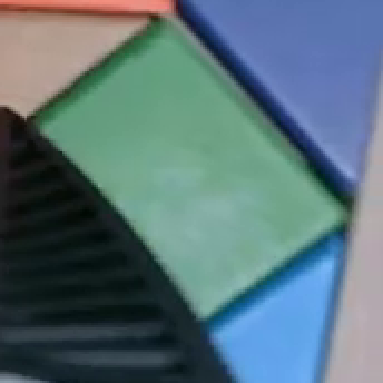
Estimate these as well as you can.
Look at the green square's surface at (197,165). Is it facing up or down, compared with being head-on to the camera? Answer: Down.
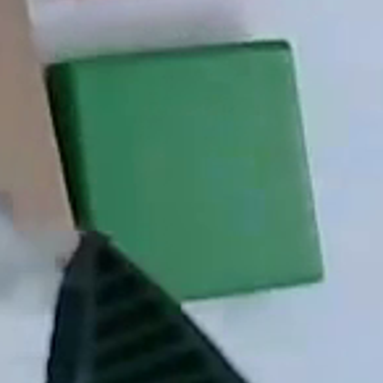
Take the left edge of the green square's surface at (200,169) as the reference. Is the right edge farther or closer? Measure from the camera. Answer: Farther.
